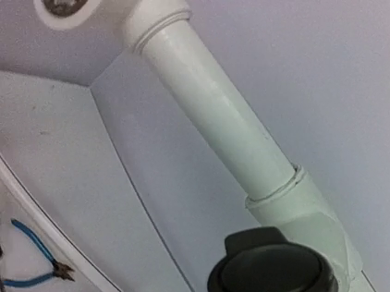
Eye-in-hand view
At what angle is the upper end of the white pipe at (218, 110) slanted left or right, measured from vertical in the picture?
Left by 35 degrees
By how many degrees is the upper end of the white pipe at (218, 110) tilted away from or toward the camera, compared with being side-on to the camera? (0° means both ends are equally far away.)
Toward the camera by 3 degrees
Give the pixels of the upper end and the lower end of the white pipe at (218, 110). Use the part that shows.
(162, 28) and (274, 191)
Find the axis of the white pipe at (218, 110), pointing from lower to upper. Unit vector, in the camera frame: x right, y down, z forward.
[-0.59, -0.80, -0.09]
